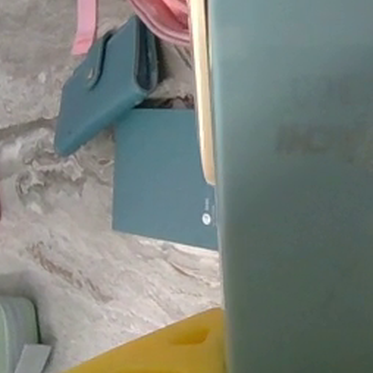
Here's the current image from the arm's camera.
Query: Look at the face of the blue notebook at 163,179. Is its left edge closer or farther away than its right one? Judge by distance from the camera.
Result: farther away
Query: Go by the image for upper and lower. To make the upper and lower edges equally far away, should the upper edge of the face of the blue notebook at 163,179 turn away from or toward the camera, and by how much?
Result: turn it 4 deg away from the camera
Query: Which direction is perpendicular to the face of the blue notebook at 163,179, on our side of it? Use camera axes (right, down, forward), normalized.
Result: (-0.74, 0.05, -0.67)
